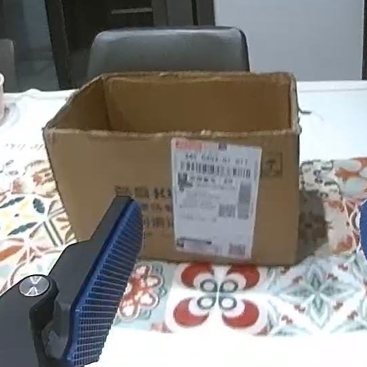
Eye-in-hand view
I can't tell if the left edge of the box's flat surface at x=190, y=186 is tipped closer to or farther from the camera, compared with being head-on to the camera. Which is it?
farther

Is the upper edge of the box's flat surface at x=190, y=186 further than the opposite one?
nope

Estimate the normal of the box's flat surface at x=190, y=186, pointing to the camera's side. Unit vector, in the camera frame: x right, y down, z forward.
[-0.21, 0.57, -0.79]

